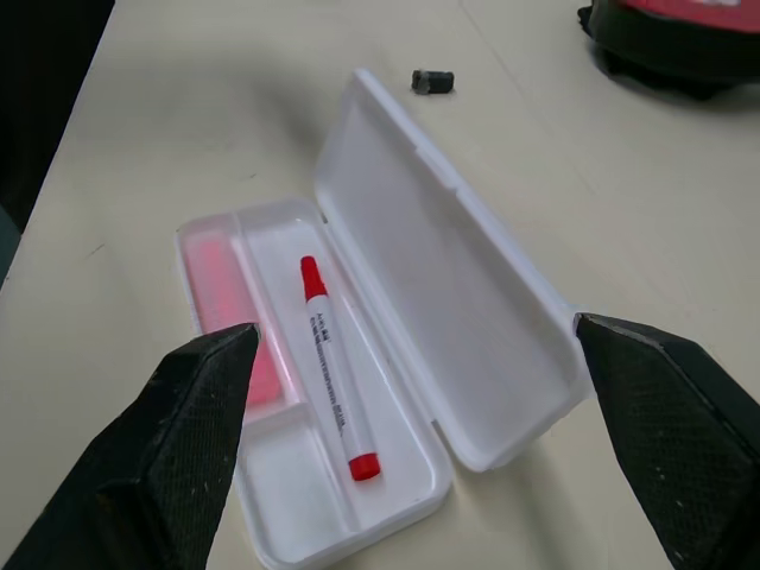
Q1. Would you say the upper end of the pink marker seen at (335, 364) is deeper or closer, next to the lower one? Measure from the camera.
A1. deeper

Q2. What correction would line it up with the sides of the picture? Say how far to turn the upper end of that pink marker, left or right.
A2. turn it right by 16°

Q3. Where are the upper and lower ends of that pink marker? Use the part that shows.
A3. (303, 257) and (368, 479)

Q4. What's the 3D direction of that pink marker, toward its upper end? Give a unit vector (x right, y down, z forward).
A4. x=-0.31, y=-0.80, z=0.52

